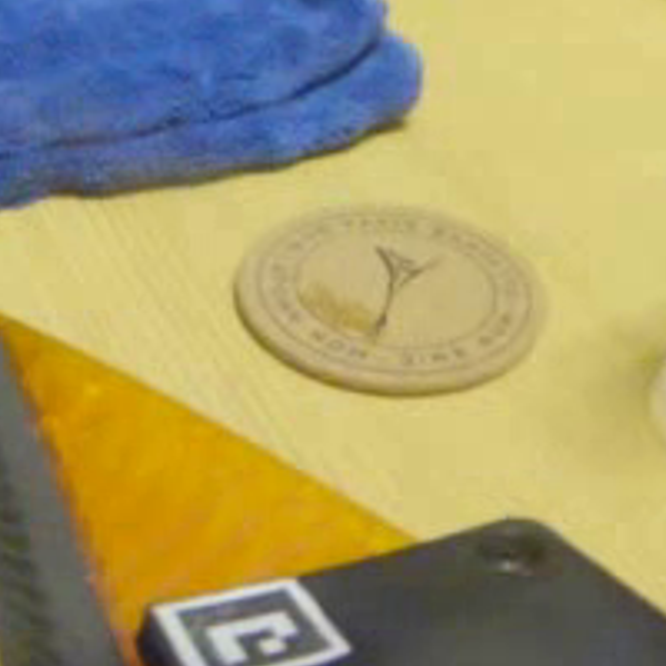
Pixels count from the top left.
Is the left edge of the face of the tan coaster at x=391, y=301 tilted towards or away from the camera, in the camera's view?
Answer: towards the camera
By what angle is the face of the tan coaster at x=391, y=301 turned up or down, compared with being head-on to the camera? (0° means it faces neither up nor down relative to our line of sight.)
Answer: 51° up
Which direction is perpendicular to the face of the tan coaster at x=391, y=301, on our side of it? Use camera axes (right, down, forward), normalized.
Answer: [0.22, -0.73, -0.65]
